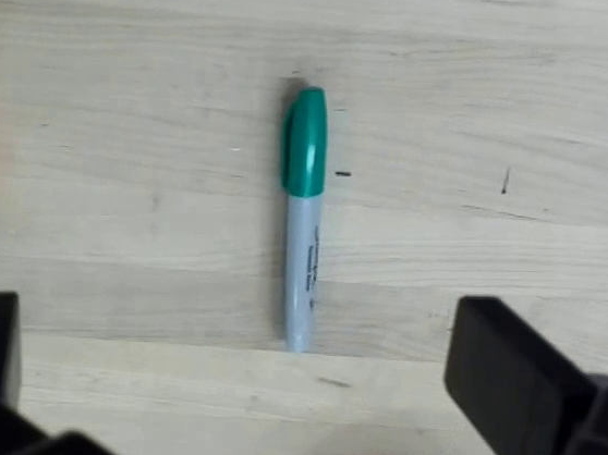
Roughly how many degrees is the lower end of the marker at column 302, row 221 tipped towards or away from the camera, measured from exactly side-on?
away by 22 deg

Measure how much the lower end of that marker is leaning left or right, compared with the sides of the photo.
left by 2 deg

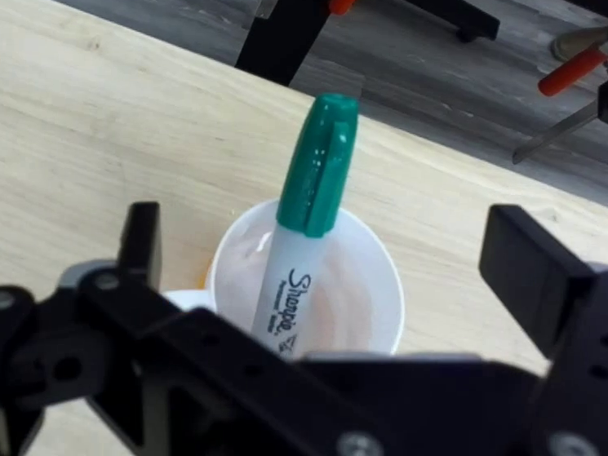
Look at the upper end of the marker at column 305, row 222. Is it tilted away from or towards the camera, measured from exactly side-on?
towards

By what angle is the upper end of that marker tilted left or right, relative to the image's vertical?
right by 16 deg

